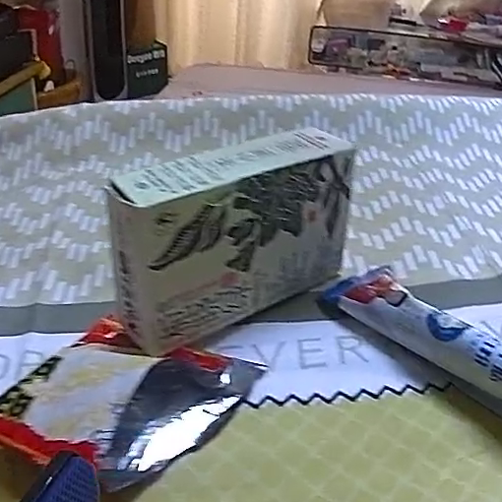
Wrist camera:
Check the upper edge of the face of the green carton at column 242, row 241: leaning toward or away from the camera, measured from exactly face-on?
toward the camera

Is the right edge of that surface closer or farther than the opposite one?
farther

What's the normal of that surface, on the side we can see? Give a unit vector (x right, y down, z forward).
x=0.62, y=0.38, z=-0.69

